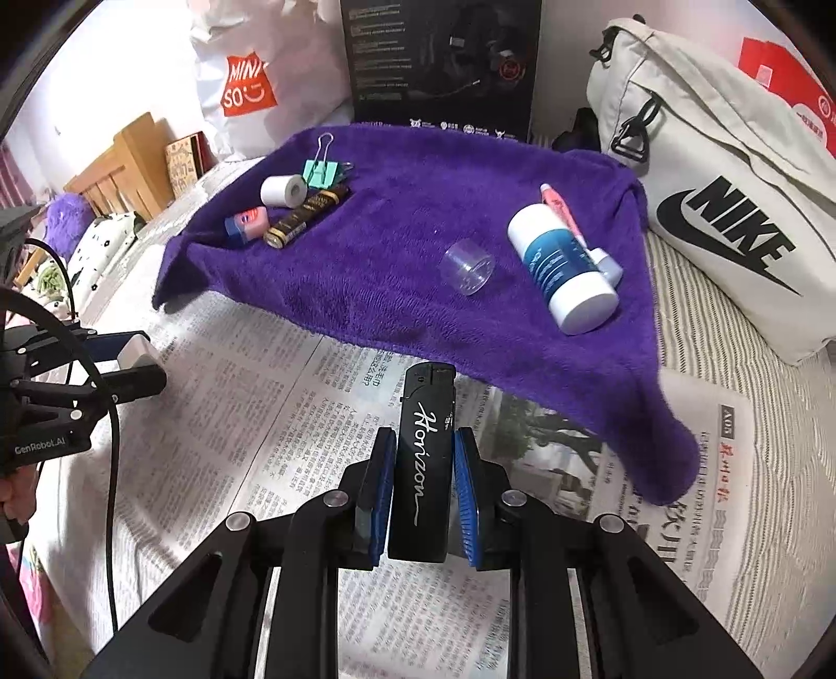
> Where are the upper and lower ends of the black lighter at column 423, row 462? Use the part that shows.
column 430, row 361 and column 416, row 561
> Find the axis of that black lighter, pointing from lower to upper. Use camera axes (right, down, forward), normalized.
(0.08, -0.84, 0.53)
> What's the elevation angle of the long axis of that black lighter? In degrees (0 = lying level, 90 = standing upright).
1°
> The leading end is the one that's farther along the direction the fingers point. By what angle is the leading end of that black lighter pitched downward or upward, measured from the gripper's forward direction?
46° upward
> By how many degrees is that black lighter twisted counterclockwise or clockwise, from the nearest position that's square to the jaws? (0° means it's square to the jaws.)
5° clockwise
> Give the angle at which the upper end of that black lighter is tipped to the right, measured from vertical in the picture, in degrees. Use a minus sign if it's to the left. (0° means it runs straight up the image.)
4
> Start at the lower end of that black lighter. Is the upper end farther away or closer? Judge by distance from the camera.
Farther away
